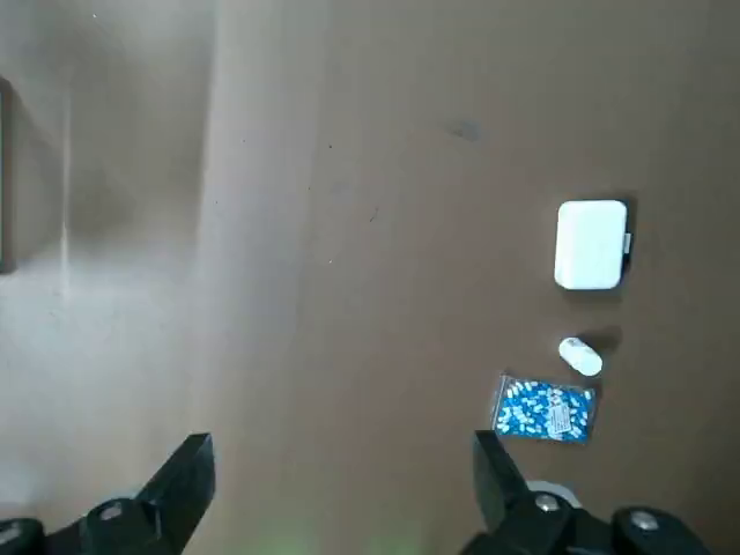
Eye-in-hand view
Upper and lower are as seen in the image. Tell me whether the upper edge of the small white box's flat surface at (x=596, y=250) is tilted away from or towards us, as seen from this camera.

Towards us.

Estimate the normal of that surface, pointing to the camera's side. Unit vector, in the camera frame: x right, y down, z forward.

x=-0.03, y=0.20, z=-0.98

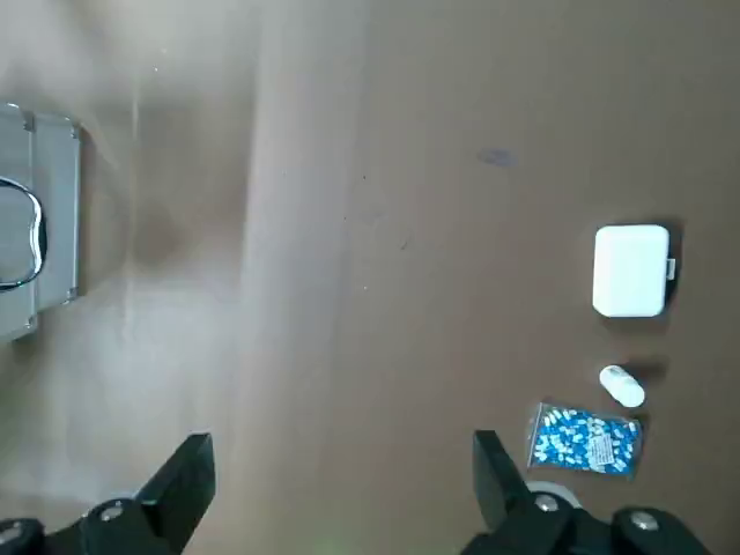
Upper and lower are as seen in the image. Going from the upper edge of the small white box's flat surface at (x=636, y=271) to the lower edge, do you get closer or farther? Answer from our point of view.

Farther.

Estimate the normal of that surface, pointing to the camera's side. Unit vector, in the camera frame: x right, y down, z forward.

x=-0.15, y=0.17, z=-0.97

